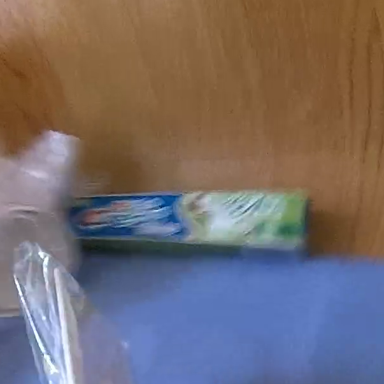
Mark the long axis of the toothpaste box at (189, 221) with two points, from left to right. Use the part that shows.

(71, 223) and (308, 223)

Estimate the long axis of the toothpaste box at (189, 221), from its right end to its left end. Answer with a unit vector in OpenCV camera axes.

(-0.94, 0.03, 0.35)

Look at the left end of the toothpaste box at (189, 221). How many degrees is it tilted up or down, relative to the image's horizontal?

0 deg

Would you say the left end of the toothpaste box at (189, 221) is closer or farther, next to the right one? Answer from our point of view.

farther

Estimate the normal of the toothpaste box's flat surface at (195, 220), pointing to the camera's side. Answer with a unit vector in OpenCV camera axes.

(-0.31, -0.53, -0.79)

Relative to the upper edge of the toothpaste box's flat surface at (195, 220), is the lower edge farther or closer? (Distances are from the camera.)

closer

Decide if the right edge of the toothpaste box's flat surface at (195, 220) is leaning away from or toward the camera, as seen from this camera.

toward

